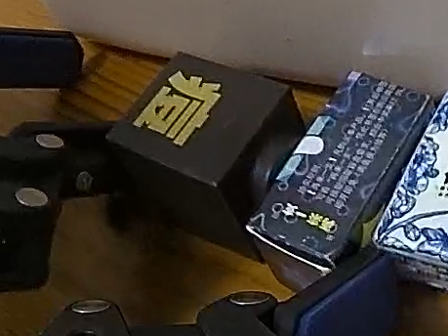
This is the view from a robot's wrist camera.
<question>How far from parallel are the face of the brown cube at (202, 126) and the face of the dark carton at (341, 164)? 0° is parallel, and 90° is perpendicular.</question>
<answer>2 degrees</answer>
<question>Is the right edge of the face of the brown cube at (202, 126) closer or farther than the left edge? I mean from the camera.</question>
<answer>closer</answer>
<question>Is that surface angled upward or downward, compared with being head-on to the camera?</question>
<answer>up</answer>
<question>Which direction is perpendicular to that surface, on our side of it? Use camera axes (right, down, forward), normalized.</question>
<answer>x=-0.30, y=-0.63, z=-0.72</answer>
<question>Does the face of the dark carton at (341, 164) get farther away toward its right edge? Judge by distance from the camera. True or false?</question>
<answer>false</answer>
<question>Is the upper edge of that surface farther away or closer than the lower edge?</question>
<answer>farther away</answer>
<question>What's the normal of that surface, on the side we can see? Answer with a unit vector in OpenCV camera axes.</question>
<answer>x=-0.31, y=-0.59, z=-0.75</answer>
